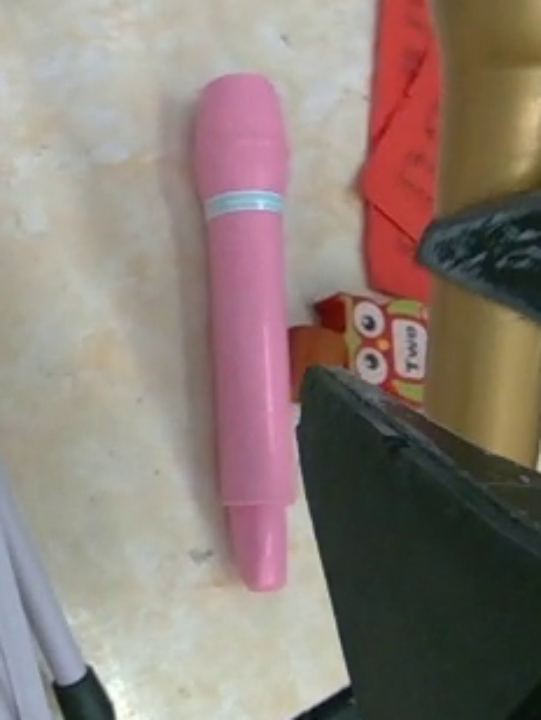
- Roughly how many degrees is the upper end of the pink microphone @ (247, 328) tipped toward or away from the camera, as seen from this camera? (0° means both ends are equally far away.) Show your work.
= Ends: upper (233, 75); lower (260, 590)
Axis, lower to upper (right, down, forward): [-0.04, -0.99, 0.14]
Result: away by 10°
